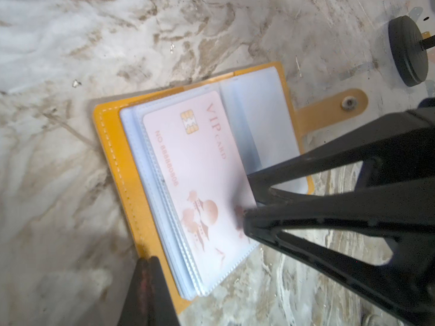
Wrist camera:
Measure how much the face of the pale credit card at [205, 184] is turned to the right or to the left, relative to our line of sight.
41° to the right
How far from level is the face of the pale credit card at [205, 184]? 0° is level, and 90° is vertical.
1°
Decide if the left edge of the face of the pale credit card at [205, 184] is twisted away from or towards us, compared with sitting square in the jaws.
towards us
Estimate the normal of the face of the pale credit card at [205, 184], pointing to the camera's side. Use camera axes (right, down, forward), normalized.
x=0.70, y=-0.09, z=-0.71
